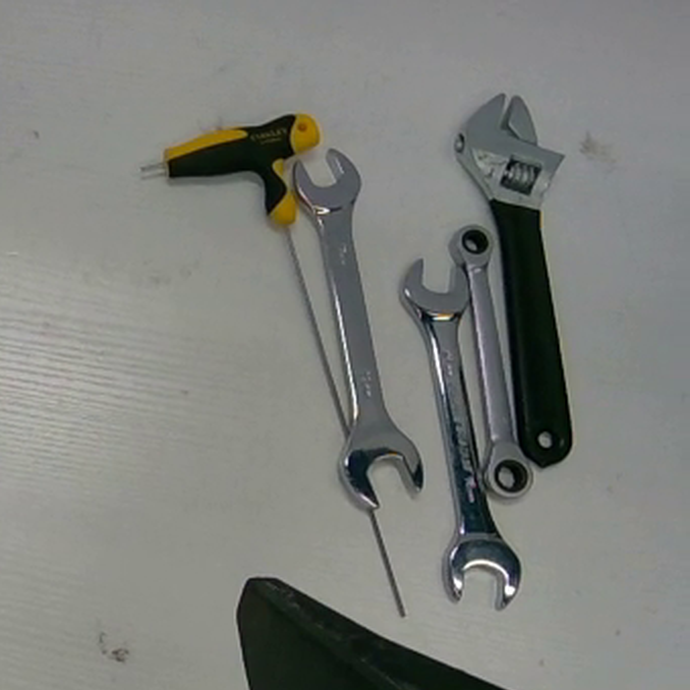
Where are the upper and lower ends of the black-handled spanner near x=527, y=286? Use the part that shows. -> x=503, y=94 and x=550, y=466
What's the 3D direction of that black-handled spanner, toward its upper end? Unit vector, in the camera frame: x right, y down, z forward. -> x=-0.11, y=-0.95, z=0.30
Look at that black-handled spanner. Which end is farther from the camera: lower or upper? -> The upper end
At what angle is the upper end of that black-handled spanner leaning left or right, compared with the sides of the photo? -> Left by 7 degrees
